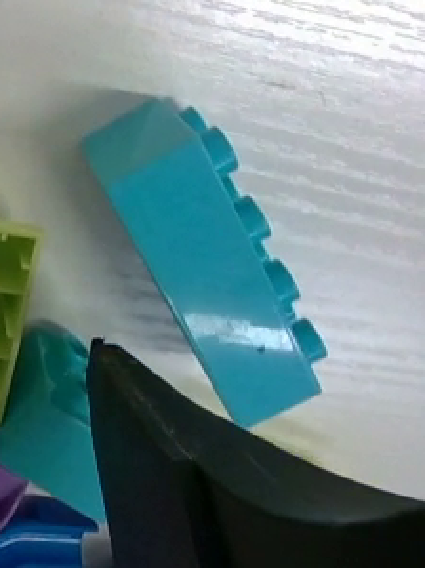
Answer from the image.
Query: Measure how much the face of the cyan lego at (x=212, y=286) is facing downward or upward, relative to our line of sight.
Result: downward by 26 degrees
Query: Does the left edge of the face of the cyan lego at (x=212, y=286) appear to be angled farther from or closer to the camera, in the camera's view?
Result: closer to the camera
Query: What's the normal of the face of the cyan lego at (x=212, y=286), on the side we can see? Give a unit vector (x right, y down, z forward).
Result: (0.29, 0.41, -0.86)
